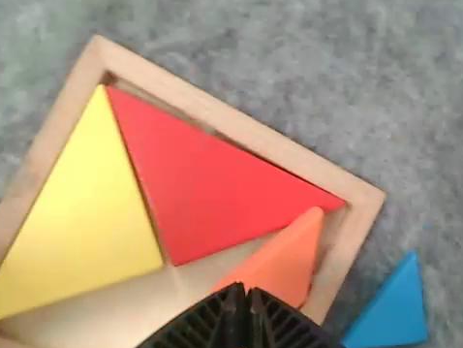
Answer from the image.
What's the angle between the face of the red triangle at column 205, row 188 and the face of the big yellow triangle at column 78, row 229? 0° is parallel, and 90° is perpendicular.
2°

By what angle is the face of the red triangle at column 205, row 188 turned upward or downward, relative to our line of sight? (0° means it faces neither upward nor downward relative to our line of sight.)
Up by 5°

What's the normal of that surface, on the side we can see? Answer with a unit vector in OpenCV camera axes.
[0.02, -0.11, -0.99]

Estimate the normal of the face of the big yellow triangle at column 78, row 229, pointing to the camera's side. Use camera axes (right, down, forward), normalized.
[-0.02, -0.12, -0.99]

